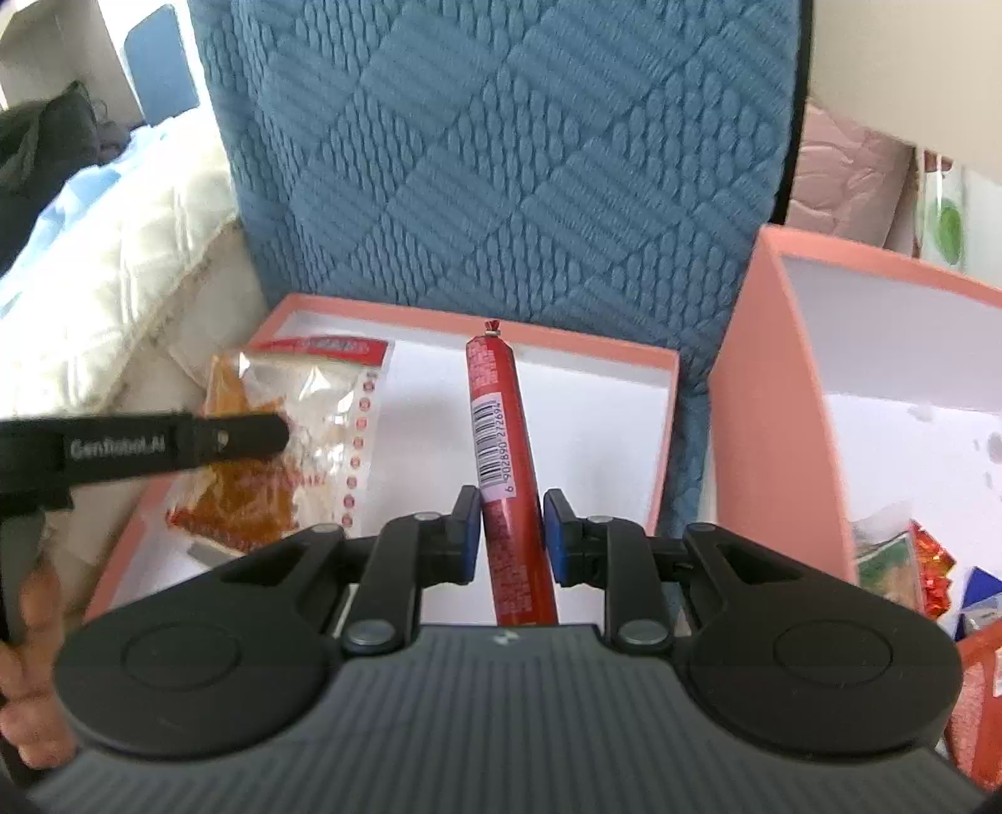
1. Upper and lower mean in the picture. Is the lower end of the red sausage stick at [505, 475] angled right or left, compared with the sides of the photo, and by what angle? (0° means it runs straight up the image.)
8° right
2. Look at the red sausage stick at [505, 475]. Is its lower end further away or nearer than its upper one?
nearer
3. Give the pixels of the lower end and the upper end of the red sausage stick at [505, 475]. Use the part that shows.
[528, 628] and [483, 321]
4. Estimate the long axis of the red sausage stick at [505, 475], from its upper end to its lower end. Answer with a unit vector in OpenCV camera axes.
(0.13, 0.84, -0.53)
